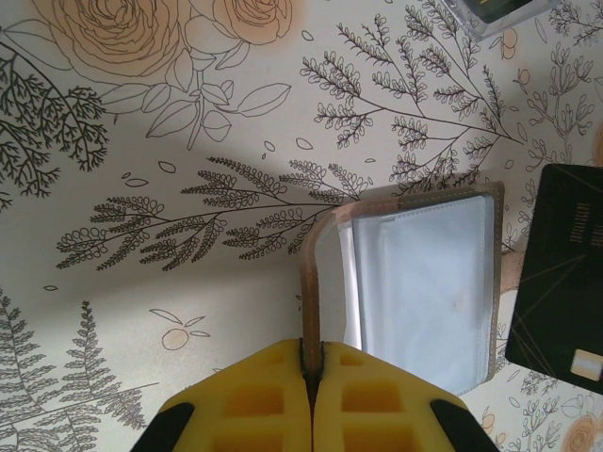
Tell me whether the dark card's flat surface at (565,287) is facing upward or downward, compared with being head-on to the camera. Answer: down
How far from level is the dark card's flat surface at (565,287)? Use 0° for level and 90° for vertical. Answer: 65°
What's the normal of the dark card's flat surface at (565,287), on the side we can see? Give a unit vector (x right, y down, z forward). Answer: [-0.65, 0.20, -0.73]
